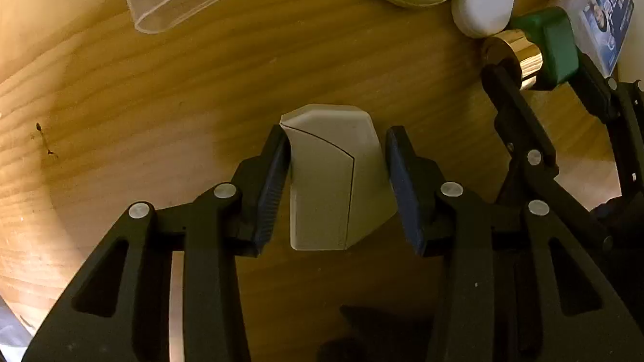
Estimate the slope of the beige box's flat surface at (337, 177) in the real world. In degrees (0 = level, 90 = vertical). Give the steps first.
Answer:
Normal (right, down, forward): (0.11, 0.34, -0.93)
Up: (0.12, 0.36, -0.93)
Result: 1°
